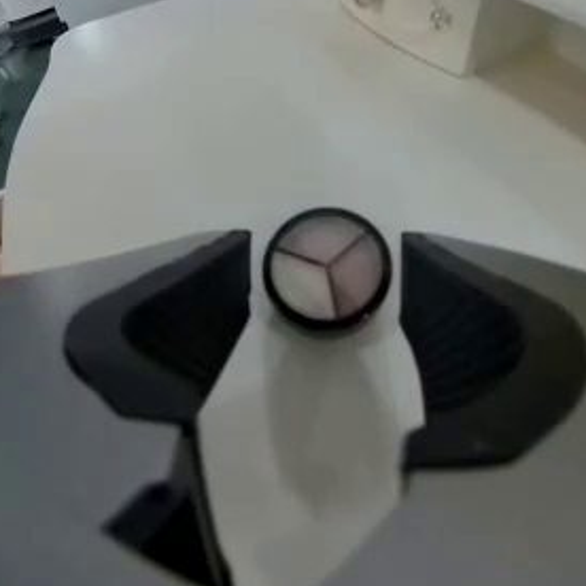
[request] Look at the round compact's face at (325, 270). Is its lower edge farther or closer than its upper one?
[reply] closer
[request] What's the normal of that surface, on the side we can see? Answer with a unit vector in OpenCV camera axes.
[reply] x=-0.10, y=-0.24, z=-0.97
